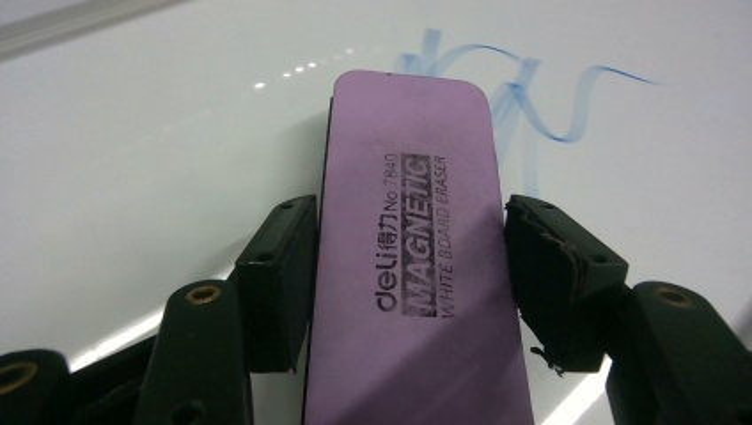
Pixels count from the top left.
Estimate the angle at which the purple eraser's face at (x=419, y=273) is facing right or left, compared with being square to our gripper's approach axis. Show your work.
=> Normal (right, down, forward): [0.07, -0.42, -0.90]
Fingers: [0.00, -0.30, 0.95]
Result: right by 6°
